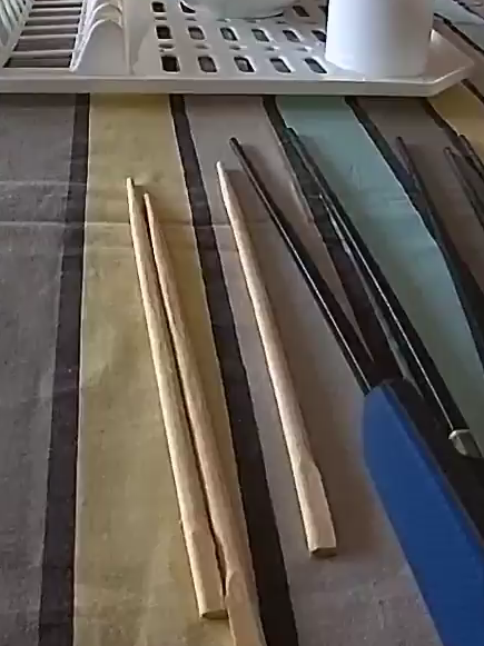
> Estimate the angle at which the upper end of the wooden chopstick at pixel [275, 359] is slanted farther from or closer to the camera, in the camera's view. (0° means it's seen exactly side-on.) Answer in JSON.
{"direction": "farther", "degrees": 47}
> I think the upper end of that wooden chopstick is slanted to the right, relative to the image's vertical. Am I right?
no
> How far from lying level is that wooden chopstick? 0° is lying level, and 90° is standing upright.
0°
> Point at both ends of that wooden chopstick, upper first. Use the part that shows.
[220, 162] and [326, 555]
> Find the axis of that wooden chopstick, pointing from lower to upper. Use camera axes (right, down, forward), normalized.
x=-0.16, y=-0.68, z=0.72
